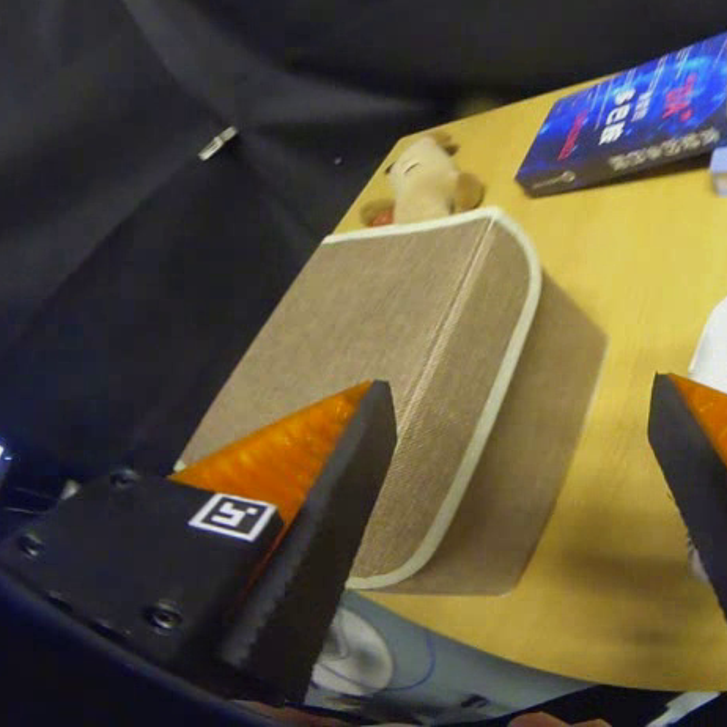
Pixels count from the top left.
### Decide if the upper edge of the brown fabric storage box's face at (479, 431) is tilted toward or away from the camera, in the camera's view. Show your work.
Normal (right, down, forward): (0.59, 0.10, -0.80)
Result: toward

